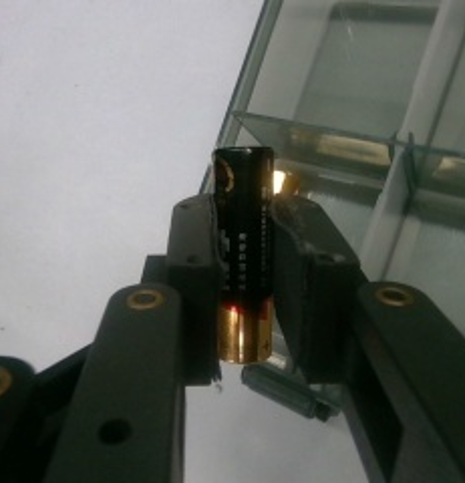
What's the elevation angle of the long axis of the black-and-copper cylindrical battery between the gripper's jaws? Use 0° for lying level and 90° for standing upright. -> 20°
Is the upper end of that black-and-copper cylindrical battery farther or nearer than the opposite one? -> Nearer
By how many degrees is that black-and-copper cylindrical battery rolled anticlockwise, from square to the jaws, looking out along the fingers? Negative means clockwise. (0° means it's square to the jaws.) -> 3
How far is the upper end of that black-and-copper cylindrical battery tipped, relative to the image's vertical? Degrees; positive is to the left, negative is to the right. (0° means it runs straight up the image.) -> 2
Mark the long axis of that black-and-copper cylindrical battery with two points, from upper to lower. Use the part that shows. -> (243, 147) and (250, 363)
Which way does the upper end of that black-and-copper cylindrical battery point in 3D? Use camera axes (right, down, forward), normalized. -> [-0.04, -0.98, -0.18]
